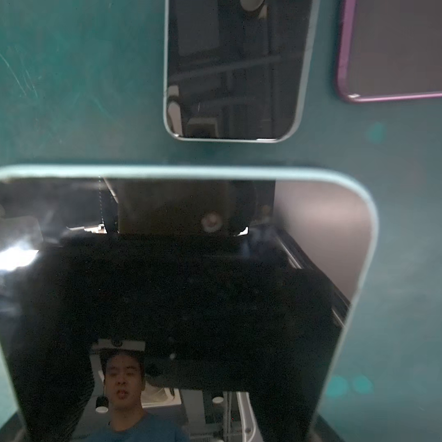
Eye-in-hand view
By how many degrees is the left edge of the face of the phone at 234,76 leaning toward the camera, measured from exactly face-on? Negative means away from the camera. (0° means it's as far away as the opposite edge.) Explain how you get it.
Normal (right, down, forward): (0.06, 0.24, -0.97)
Result: 5
